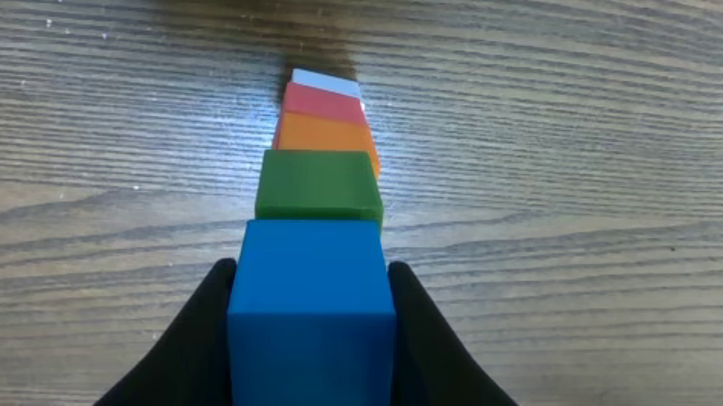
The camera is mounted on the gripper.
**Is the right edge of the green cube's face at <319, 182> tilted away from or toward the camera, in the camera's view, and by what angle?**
Away from the camera by 5°.

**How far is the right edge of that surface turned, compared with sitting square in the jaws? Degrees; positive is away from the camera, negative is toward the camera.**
1

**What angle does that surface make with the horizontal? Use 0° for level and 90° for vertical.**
84°.

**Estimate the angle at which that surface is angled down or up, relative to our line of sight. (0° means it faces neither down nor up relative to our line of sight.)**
Up by 56°.

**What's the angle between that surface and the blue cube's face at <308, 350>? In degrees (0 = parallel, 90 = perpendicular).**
78°.

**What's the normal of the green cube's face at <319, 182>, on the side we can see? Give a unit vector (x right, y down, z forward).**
[0.09, -0.81, -0.58]

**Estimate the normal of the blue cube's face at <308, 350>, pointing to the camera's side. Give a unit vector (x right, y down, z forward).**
[0.11, 0.41, -0.91]

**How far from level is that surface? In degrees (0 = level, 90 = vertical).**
6°.

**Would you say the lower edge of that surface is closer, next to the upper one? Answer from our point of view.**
No.

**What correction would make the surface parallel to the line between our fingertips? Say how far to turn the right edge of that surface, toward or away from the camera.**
Turn it toward the camera by 2°.

